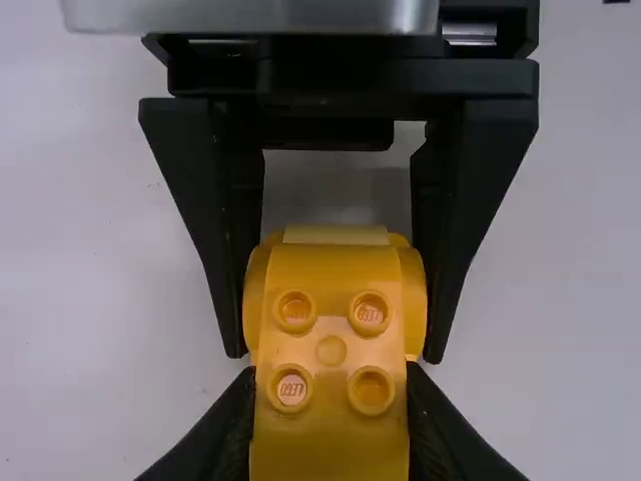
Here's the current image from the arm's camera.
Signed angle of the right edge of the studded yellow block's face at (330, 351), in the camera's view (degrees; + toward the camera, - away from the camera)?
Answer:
0
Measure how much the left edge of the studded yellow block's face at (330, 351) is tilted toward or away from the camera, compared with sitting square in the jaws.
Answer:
0°
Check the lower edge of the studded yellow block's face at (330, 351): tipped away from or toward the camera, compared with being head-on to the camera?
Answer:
toward the camera
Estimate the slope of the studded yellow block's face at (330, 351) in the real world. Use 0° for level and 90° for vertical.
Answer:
1°
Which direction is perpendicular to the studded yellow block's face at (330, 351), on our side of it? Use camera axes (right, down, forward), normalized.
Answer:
[-0.02, -0.44, -0.90]
